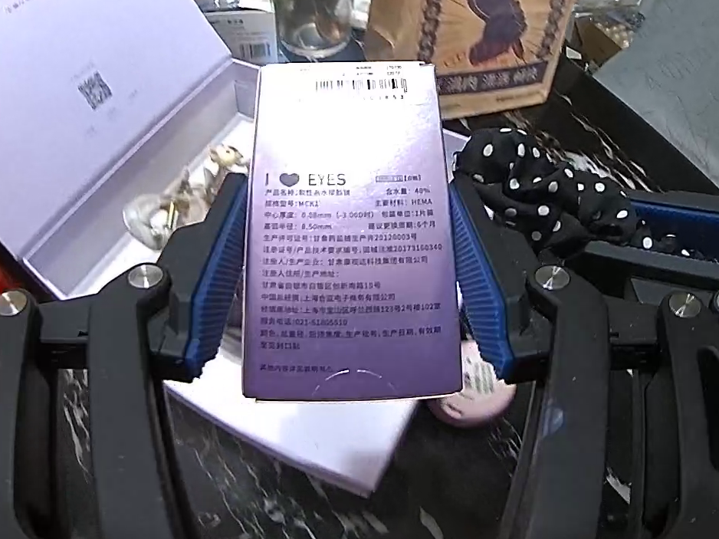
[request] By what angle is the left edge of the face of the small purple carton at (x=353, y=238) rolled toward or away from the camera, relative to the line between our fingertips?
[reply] 1 degree toward.
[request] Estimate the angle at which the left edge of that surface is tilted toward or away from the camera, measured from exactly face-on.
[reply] 3 degrees toward.
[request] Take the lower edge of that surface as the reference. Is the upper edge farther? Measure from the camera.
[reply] Yes.
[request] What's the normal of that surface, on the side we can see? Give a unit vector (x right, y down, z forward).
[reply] (0.06, -0.13, -0.99)
